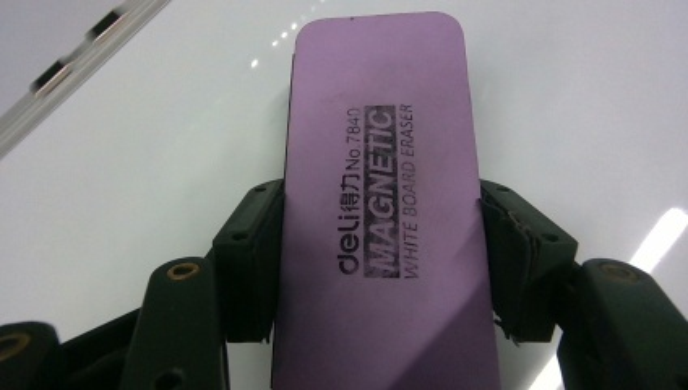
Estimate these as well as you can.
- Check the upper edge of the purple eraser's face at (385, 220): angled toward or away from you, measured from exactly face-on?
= away
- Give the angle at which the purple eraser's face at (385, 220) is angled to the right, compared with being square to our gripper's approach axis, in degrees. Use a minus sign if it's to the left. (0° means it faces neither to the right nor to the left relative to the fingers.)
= -6
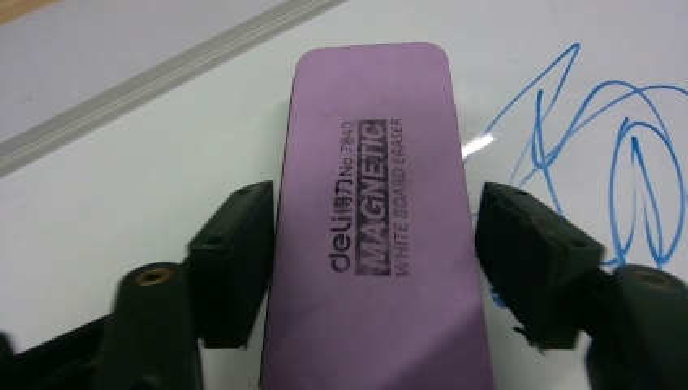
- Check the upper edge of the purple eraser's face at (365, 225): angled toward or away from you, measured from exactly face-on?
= away
